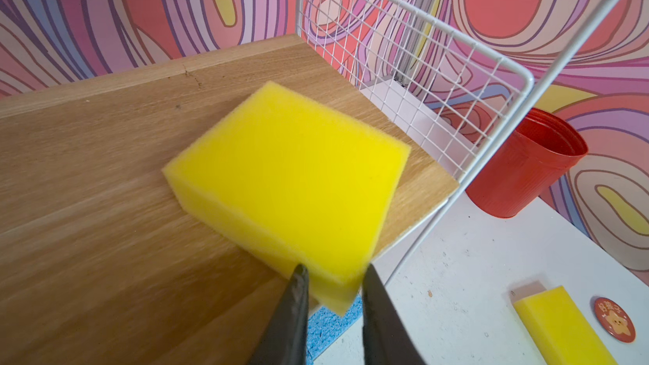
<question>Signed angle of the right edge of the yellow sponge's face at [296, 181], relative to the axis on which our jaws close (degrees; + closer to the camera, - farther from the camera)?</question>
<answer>-5</answer>
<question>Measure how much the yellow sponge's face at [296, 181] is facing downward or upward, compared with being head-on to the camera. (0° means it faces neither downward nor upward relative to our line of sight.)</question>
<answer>up by 34 deg</answer>
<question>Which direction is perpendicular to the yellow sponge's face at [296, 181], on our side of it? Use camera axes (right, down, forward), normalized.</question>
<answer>[0.06, -0.55, -0.83]</answer>
